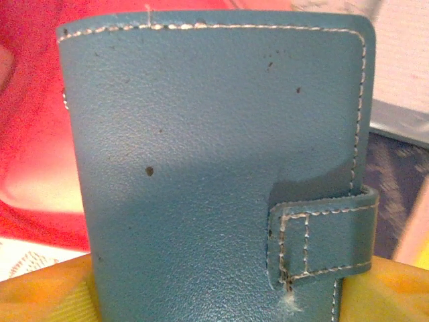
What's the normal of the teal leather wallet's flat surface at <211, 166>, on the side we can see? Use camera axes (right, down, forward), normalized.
x=0.06, y=0.17, z=-0.98
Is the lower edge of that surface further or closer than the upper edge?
Further.
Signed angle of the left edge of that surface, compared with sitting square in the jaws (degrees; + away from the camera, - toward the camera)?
-4
